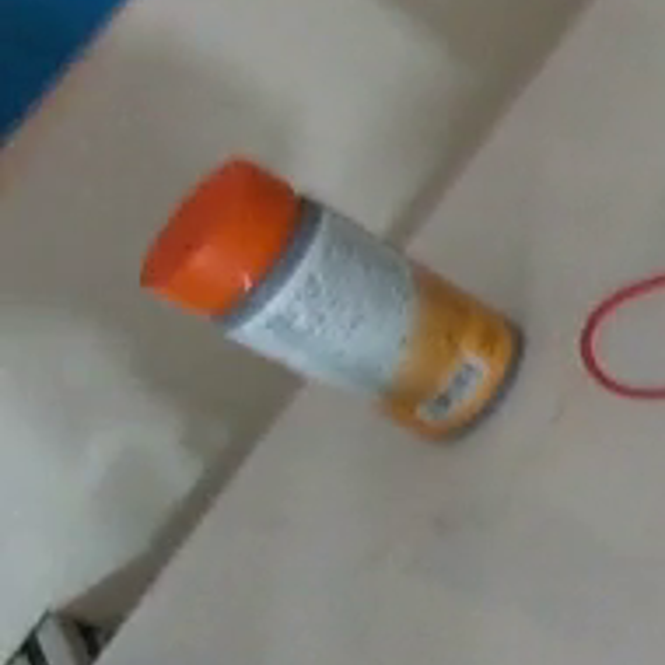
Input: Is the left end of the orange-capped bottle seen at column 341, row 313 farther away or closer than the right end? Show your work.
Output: Ends: left column 172, row 211; right column 494, row 406
Axis, right to left (right, down, forward): [-0.78, -0.53, -0.34]
Result: Closer.
